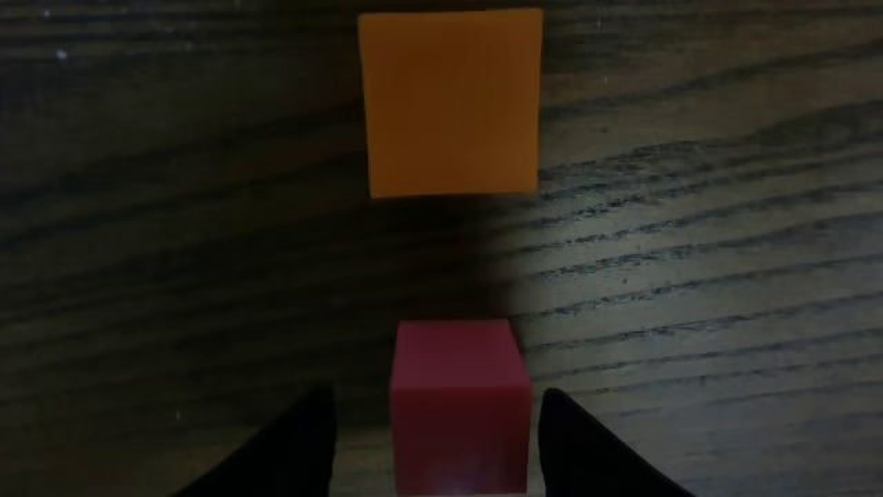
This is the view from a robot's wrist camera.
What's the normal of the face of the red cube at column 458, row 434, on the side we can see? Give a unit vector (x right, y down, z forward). [0.02, 0.21, -0.98]
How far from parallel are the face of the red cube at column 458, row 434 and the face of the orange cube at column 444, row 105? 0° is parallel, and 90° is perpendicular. 6 deg
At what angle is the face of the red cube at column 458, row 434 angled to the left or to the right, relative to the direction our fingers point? 4 deg to the right
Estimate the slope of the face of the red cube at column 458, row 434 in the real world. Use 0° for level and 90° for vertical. 5 deg
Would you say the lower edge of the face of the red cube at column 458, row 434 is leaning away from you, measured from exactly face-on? Yes
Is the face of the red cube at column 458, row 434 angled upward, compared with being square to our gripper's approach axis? Yes
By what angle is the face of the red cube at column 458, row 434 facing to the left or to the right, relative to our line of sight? 4 deg to the right
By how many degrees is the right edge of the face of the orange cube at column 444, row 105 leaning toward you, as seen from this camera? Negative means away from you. -2
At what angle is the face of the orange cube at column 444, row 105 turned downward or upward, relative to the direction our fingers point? 9 deg upward
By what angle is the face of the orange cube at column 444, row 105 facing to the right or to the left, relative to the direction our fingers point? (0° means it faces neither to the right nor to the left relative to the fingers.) 4 deg to the right
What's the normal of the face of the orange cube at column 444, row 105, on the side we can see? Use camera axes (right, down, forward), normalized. [0.03, 0.31, -0.95]
